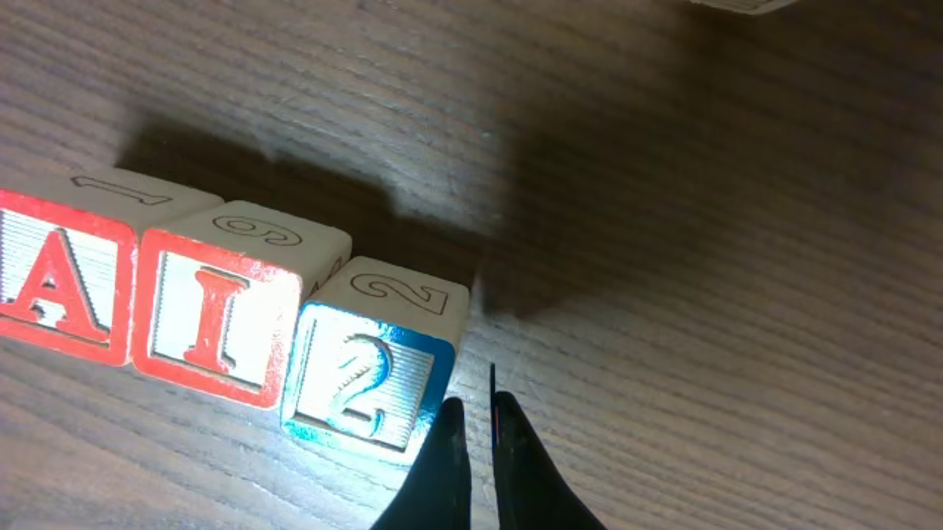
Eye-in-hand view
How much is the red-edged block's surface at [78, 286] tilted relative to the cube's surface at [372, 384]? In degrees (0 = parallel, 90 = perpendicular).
1°
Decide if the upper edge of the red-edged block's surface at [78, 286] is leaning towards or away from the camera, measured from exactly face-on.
towards the camera
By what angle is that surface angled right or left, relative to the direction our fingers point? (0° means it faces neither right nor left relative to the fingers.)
5° left
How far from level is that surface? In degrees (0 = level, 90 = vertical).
2°
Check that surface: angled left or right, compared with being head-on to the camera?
left
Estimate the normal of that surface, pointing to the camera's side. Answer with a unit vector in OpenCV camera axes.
x=-0.08, y=0.26, z=-0.96
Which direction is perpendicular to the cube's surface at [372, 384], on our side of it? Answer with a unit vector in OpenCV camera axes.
x=-0.06, y=0.25, z=-0.97
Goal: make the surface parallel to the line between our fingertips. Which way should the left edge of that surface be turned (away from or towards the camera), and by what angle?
turn it 4° towards the camera
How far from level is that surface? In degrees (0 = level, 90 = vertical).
2°
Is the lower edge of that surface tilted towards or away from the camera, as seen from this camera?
away from the camera
